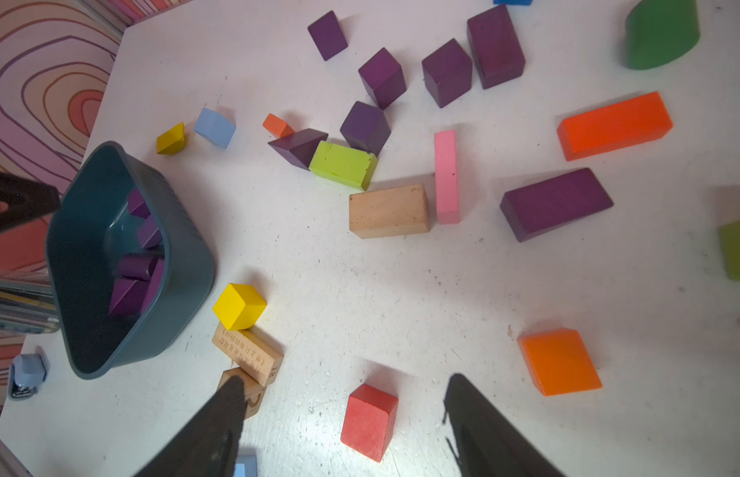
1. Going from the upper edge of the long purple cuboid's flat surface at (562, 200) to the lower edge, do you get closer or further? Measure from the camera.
Closer
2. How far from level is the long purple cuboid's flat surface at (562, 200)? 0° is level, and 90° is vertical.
17°
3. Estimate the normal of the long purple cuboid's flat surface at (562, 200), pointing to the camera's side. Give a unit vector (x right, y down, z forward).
[-0.03, -0.29, -0.96]
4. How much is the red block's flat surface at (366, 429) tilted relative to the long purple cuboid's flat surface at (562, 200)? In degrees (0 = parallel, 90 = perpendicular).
16°
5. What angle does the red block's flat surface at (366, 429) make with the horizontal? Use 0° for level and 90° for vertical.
1°
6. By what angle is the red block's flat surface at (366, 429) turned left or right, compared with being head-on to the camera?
19° left
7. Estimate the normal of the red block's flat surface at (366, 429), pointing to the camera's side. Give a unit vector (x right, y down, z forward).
[-0.29, -0.21, -0.93]
